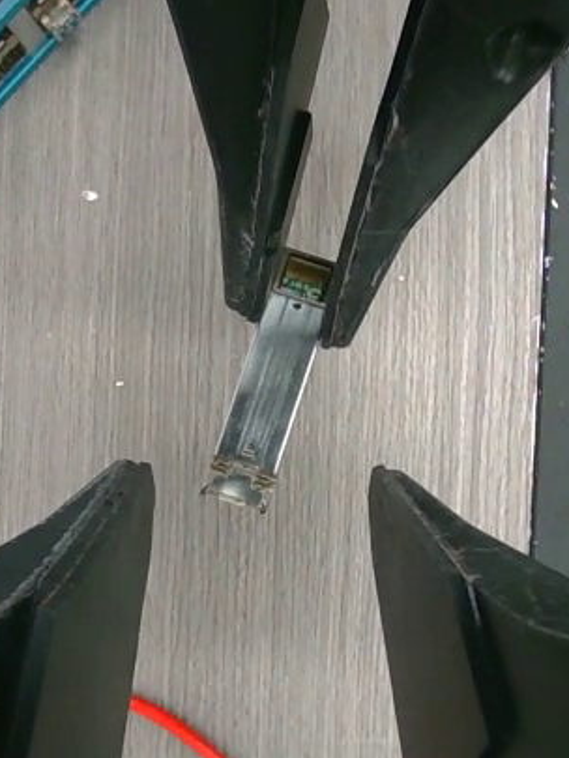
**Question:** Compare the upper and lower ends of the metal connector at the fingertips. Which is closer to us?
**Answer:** Lower

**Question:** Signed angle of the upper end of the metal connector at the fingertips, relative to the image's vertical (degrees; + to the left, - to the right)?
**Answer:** -18

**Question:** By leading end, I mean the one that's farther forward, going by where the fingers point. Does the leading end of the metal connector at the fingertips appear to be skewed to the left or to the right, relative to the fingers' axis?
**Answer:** Right

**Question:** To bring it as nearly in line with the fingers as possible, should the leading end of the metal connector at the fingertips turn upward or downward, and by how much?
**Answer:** Turn it 32° down

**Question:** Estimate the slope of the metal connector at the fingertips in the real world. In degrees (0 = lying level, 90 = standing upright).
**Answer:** 7°

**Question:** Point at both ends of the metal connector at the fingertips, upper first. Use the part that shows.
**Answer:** column 313, row 258 and column 233, row 503

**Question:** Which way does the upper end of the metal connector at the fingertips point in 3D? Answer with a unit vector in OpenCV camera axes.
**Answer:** (0.30, -0.94, 0.15)

